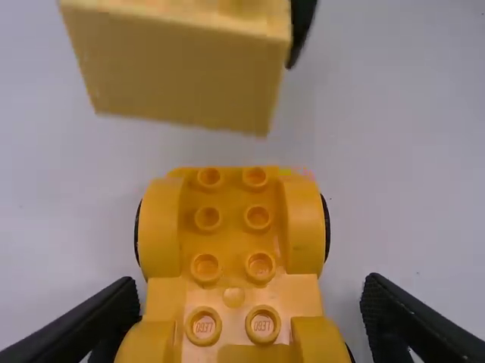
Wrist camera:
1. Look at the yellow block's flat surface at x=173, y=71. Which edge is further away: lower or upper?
Lower.
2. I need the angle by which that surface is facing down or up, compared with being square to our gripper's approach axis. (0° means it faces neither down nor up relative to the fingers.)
Down by 16°.
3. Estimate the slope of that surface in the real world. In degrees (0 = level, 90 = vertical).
76°.
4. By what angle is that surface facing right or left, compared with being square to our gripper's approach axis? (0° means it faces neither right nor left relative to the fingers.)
Left by 2°.
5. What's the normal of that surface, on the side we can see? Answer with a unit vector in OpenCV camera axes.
(-0.04, 0.66, -0.75)
